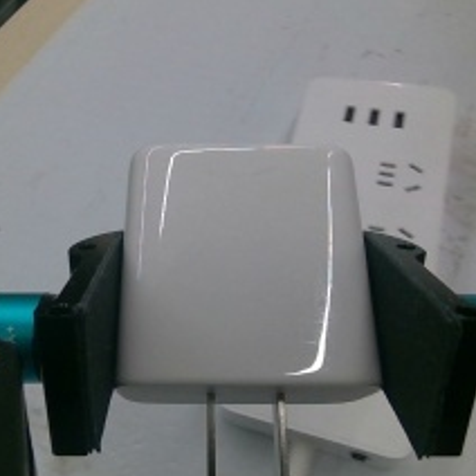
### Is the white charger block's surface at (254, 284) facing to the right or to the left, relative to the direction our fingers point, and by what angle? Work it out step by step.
Normal (right, down, forward): x=0.03, y=-0.43, z=-0.90
Fingers: x=-0.08, y=-0.25, z=0.97
Result: 3° left.

